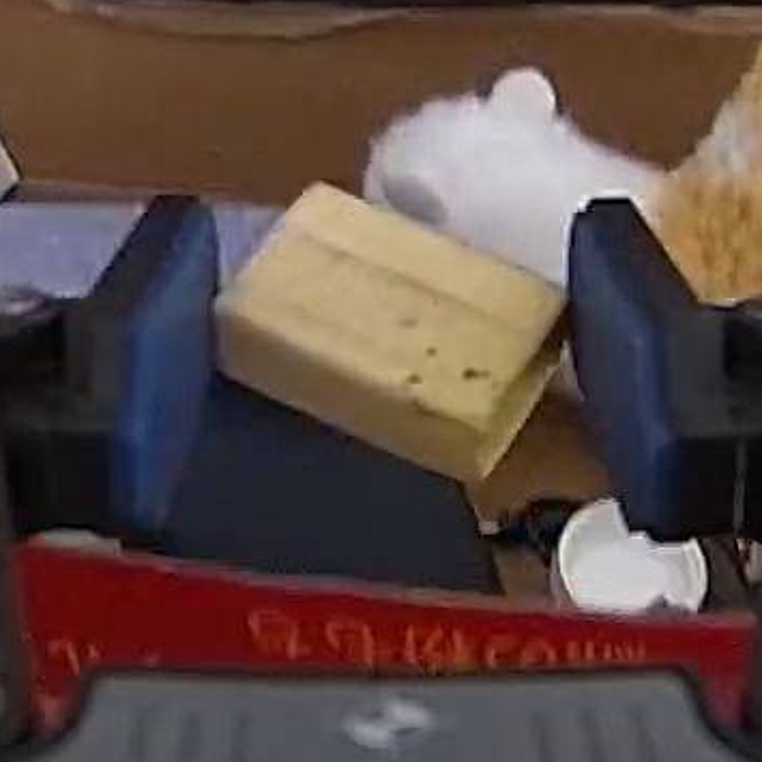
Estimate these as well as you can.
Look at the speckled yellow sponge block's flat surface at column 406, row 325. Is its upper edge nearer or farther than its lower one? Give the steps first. Normal (right, down, forward): x=0.01, y=-0.51, z=-0.86
Result: Farther.
